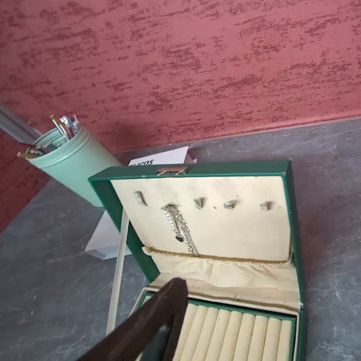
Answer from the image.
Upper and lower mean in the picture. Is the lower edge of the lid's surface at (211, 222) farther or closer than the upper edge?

farther

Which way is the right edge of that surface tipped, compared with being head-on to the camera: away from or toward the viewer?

toward the viewer

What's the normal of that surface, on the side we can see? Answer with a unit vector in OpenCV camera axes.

x=-0.54, y=0.52, z=-0.66

